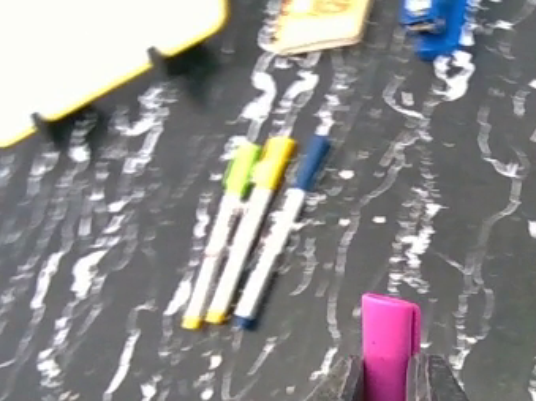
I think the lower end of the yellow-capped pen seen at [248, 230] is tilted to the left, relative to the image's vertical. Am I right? yes
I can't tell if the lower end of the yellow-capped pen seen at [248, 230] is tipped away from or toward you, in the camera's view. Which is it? toward
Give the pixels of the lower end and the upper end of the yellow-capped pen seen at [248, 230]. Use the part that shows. [213, 324] and [283, 136]
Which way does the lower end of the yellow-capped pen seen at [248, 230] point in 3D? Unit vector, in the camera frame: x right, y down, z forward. [-0.34, 0.90, -0.29]
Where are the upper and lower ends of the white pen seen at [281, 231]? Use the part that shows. [323, 136] and [239, 326]
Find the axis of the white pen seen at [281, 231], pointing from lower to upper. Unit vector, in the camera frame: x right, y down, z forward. [0.41, -0.89, 0.20]
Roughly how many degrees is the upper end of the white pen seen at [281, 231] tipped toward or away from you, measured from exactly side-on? away by 10 degrees
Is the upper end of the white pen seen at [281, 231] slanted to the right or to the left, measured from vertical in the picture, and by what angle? right by 24 degrees
